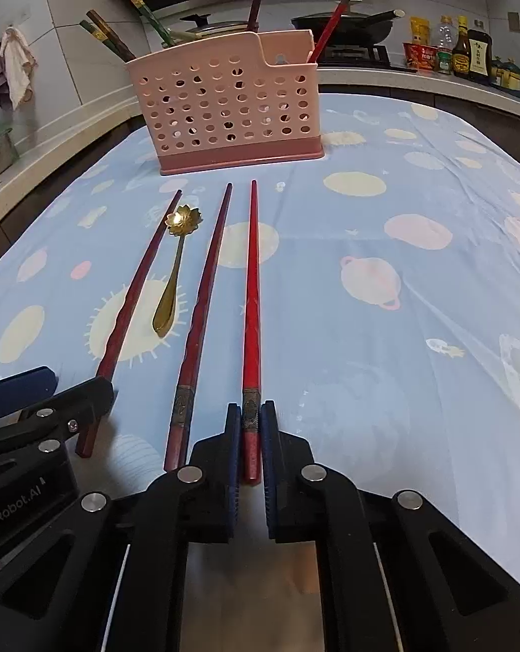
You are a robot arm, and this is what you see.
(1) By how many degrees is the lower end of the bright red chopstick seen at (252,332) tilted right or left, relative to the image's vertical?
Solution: left by 1 degree
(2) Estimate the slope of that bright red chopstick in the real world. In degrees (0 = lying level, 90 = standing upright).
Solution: 1 degree
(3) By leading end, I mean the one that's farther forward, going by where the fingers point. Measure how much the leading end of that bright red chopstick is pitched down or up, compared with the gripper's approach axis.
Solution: up by 38 degrees
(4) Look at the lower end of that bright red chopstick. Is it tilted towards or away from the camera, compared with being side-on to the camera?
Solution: towards
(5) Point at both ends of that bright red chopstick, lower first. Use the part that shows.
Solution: (250,485) and (254,180)
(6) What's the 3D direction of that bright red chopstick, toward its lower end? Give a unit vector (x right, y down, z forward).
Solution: x=0.00, y=0.77, z=-0.64
